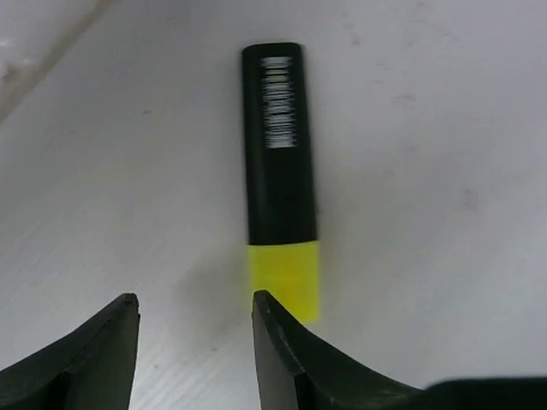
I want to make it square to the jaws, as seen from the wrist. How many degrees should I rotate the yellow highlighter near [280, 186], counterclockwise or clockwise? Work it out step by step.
Ends: upper [270, 42]; lower [289, 323]
Axis, lower to upper (right, down, forward): [-0.07, -1.00, -0.06]
Fingers: [-0.09, -0.71, 0.70]
Result: turn it clockwise by 6 degrees
